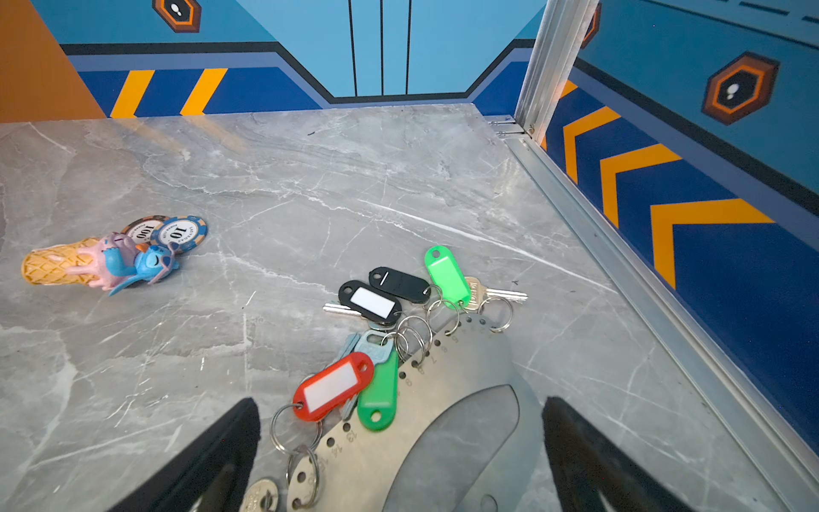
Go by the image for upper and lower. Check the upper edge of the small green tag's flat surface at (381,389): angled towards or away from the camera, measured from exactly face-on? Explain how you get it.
Normal (right, down, forward): [0.02, -0.74, -0.67]
Result: Away
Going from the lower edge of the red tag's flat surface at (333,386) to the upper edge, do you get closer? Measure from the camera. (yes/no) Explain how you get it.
Normal (right, down, forward): [-0.08, -0.64, -0.77]
Result: No
